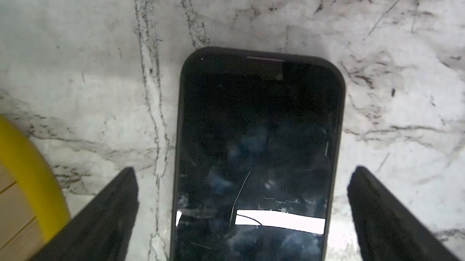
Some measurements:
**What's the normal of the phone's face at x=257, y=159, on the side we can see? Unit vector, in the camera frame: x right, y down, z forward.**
(-0.05, 0.48, -0.88)

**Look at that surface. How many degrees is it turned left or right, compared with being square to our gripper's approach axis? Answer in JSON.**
{"direction": "left", "degrees": 2}

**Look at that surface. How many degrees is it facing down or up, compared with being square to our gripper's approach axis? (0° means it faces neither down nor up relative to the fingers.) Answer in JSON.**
{"direction": "up", "degrees": 17}

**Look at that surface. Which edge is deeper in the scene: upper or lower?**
the lower edge

